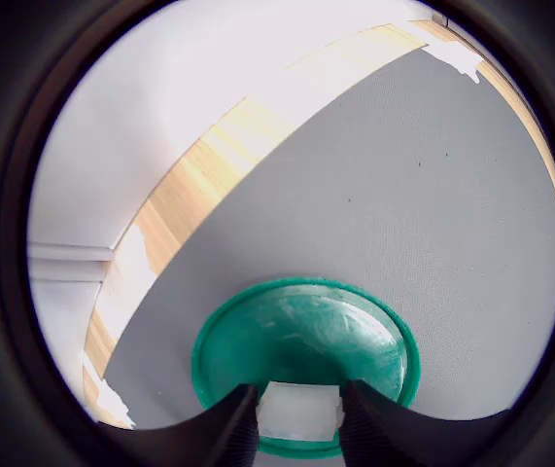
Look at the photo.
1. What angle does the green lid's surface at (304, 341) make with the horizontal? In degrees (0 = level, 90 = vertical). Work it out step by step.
Normal (right, down, forward): (-0.20, -0.08, -0.98)
Up: (-0.20, -0.13, -0.97)
Result: 3°.
